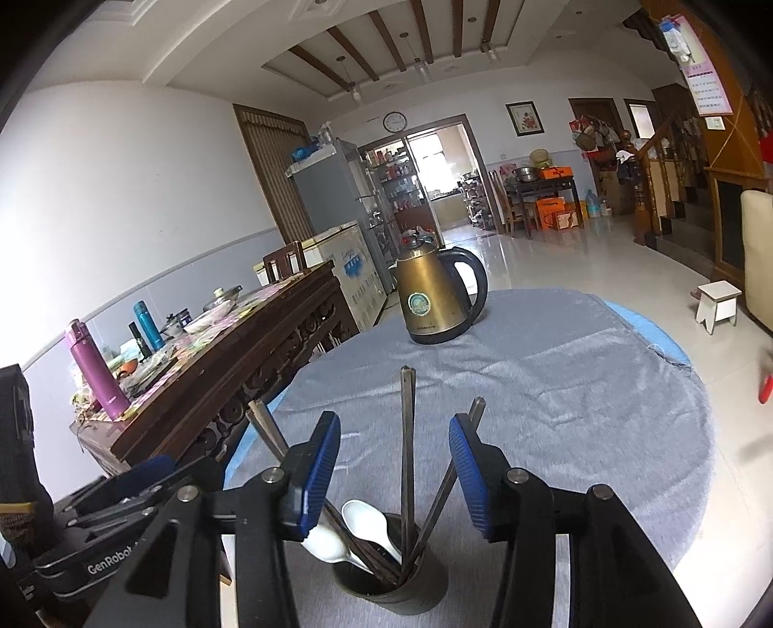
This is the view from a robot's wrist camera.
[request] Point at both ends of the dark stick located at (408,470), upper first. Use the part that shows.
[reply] (407,366) and (407,572)
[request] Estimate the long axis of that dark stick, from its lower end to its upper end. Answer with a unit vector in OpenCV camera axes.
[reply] [-0.01, -0.99, 0.10]
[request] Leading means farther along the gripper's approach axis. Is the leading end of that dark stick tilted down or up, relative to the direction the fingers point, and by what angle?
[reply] 75° up
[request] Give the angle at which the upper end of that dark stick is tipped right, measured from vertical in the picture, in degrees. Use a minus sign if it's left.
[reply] 0
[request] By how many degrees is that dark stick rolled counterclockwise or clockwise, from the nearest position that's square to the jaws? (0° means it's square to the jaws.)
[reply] 1° counterclockwise
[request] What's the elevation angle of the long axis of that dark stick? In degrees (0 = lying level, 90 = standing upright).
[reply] 58°
